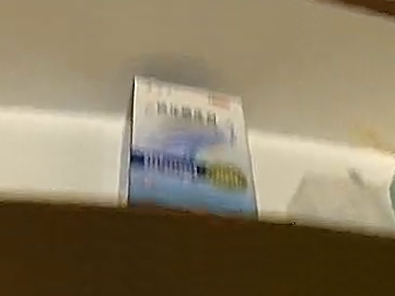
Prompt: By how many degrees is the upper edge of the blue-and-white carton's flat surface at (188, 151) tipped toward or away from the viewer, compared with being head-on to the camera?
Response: 56 degrees away

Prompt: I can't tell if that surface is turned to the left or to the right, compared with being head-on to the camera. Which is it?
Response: right

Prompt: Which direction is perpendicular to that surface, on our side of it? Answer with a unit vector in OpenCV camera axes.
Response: x=0.25, y=-0.81, z=-0.53

